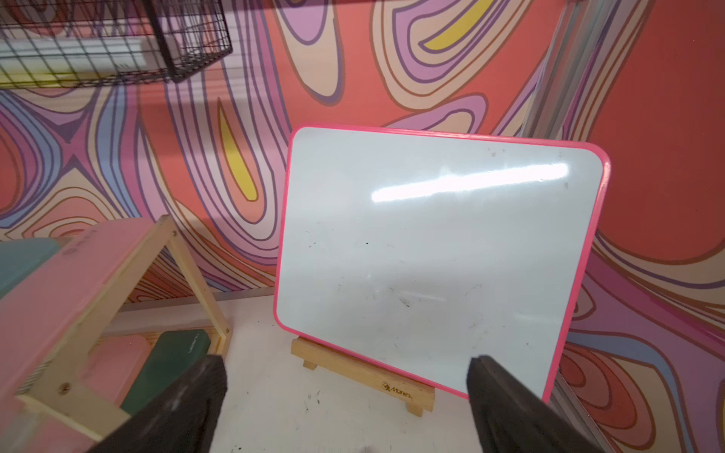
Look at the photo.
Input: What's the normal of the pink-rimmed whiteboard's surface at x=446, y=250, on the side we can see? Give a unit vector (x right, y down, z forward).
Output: (-0.29, 0.09, -0.95)
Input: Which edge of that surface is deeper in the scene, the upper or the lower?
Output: the lower edge
